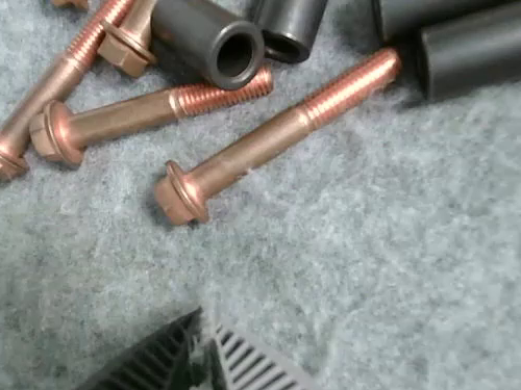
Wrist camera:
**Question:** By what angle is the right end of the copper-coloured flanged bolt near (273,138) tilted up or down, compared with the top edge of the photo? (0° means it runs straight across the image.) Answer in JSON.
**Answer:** {"direction": "up", "degrees": 32}

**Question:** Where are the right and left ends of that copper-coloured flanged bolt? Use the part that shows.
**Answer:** (400,58) and (162,208)

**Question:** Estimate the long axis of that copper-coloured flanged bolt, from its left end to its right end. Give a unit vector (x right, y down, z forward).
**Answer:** x=0.85, y=-0.52, z=-0.05

